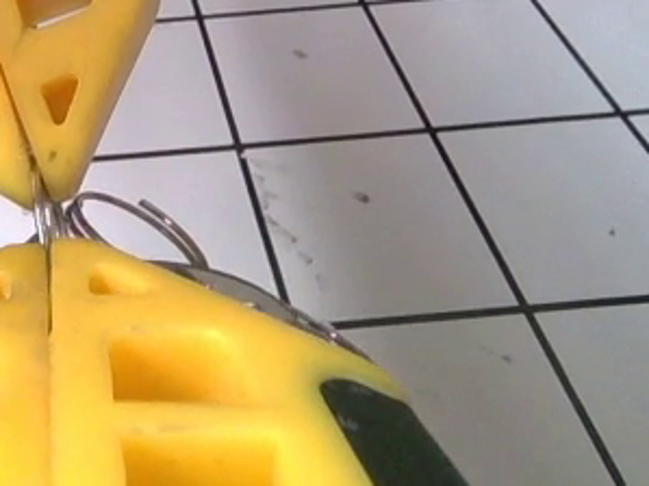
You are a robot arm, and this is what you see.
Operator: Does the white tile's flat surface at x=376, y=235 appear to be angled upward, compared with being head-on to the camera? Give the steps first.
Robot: Normal (right, down, forward): [0.17, -0.56, -0.81]
Result: Yes.
